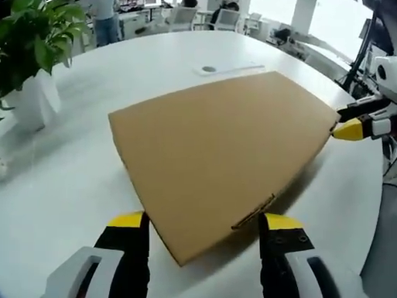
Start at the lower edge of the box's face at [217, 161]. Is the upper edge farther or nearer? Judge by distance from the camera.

farther

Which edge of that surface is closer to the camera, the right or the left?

left

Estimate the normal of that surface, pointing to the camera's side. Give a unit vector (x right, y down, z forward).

(0.09, -0.61, -0.79)

